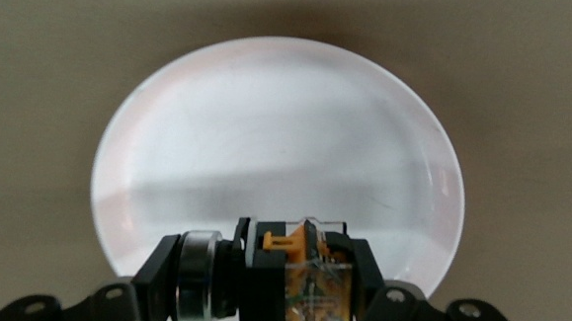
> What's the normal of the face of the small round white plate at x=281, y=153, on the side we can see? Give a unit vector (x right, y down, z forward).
(-0.06, 0.44, -0.89)
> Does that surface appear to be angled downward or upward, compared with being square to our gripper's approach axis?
down
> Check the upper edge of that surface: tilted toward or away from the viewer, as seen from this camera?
toward
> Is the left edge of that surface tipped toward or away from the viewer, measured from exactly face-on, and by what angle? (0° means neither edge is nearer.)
5 degrees away
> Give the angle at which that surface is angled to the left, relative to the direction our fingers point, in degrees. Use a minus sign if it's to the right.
3
